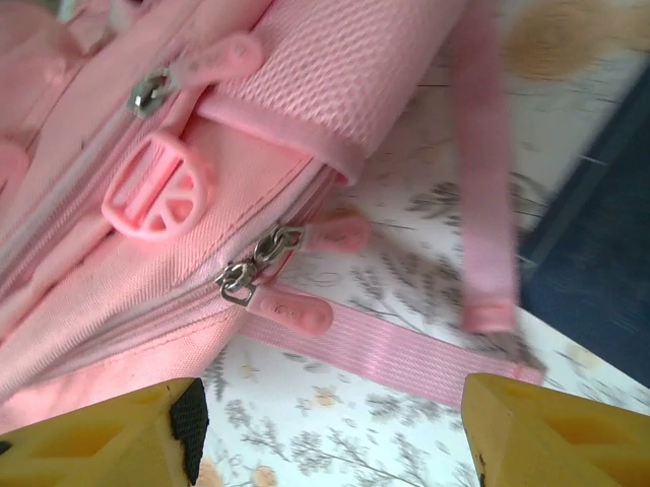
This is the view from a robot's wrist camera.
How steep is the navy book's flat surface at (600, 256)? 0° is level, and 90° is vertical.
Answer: 2 deg
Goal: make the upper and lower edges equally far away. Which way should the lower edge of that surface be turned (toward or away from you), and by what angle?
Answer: Turn it 7 deg away from me
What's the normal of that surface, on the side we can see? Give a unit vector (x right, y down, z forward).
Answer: x=-0.58, y=-0.15, z=-0.80
